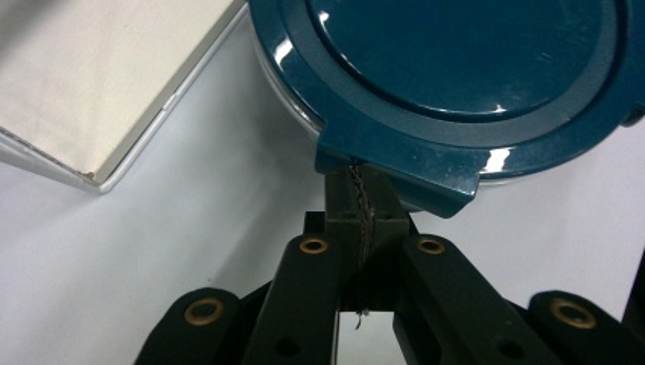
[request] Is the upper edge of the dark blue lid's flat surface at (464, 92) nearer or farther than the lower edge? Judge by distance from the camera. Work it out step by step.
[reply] Normal (right, down, forward): (0.05, -0.22, -0.98)
Result: farther
